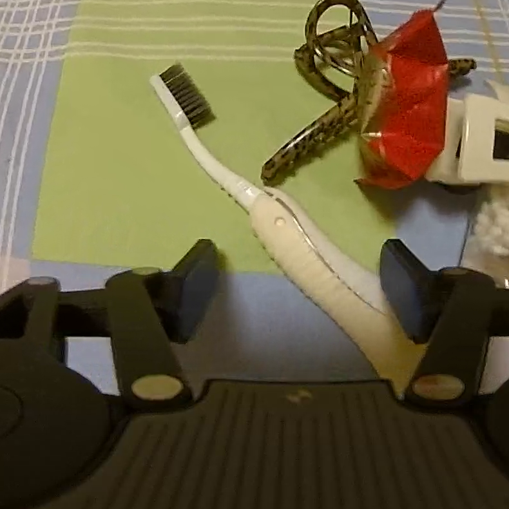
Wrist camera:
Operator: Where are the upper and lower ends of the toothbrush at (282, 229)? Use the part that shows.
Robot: (149, 78) and (422, 373)
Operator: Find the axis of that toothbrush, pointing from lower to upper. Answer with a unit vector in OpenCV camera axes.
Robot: x=-0.64, y=-0.73, z=0.25
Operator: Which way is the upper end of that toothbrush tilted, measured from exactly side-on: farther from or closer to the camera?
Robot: Farther
